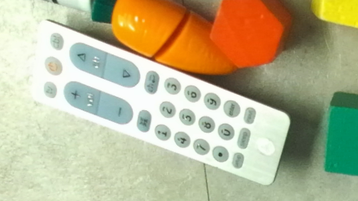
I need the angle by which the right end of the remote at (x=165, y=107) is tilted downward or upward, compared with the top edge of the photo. 22 degrees downward
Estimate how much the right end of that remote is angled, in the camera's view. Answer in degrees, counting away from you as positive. -14
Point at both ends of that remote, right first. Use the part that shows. (x=283, y=154) and (x=30, y=54)
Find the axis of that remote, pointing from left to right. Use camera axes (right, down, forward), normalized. x=0.91, y=0.34, z=-0.23
